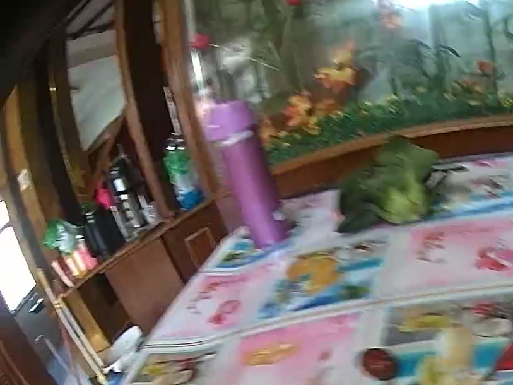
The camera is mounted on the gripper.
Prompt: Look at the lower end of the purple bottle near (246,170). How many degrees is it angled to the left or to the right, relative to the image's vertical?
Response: 17° to the right

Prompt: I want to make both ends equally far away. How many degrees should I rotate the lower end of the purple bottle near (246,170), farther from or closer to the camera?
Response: turn it 7° closer to the camera

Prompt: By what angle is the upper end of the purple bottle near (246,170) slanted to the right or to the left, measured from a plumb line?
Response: 0°

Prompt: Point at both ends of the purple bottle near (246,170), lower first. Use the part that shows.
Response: (273,245) and (225,94)

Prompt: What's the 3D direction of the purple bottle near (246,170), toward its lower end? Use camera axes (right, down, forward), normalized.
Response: x=0.37, y=0.91, z=0.18

